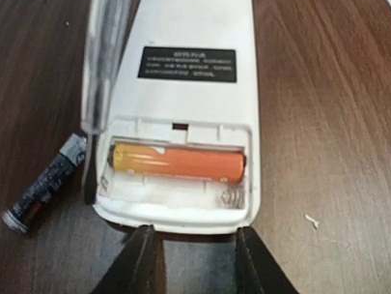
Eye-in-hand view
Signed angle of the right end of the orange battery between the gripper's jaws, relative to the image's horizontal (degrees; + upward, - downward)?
-6
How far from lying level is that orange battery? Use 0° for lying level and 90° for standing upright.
1 deg
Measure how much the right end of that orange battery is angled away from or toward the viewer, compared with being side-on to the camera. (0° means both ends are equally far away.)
toward the viewer by 4 deg
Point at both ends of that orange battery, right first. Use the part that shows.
(244, 169) and (110, 155)
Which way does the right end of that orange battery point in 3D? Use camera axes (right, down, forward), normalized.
(1.00, 0.09, -0.02)
